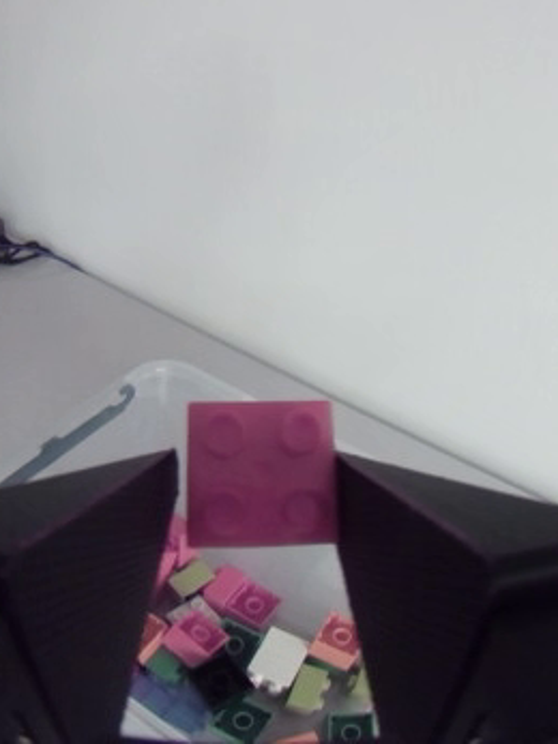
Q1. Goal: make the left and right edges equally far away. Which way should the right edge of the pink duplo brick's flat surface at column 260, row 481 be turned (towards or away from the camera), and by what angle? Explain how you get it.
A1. Normal (right, down, forward): [0.04, -0.17, -0.99]
Result: 0 degrees.

